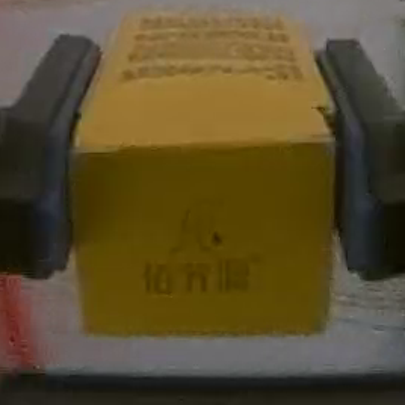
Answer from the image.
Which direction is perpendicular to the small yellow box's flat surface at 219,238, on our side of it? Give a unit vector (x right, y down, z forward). x=-0.01, y=0.48, z=-0.88
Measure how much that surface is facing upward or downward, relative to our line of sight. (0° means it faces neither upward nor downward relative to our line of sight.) 30° downward
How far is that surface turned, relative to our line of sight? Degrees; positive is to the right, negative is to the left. 0
